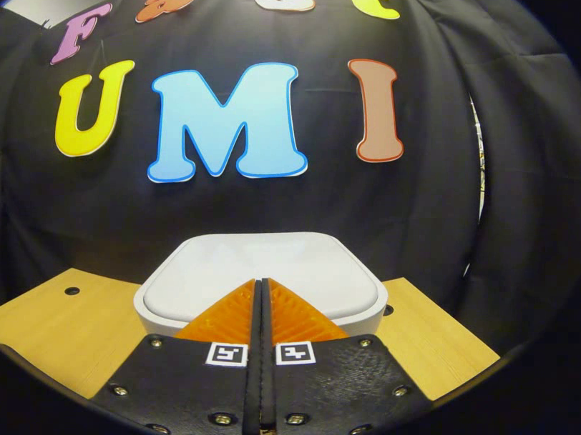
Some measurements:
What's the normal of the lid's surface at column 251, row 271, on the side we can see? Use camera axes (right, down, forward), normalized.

[0.03, -0.97, -0.24]

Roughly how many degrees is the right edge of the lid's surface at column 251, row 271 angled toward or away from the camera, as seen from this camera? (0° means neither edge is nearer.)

0°

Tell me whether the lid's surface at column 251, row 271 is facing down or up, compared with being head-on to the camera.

up

